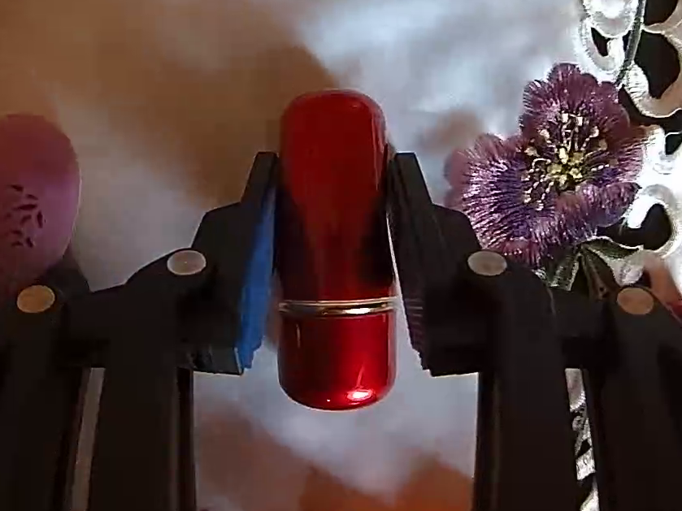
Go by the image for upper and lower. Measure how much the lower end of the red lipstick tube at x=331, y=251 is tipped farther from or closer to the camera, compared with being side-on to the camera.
0°

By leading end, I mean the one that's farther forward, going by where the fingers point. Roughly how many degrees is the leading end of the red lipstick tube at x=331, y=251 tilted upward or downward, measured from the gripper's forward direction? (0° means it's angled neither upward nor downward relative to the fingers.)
up by 50°

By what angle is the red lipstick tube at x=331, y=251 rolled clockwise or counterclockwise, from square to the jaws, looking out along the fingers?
CCW by 2°

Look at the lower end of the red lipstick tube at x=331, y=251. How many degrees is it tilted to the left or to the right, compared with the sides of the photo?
right by 2°

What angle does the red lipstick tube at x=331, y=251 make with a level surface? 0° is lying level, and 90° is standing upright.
4°

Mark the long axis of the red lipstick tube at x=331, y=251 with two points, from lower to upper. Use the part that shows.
x=336, y=410 and x=327, y=90

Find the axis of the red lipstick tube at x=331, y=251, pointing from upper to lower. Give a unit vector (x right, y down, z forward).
x=0.03, y=1.00, z=0.00

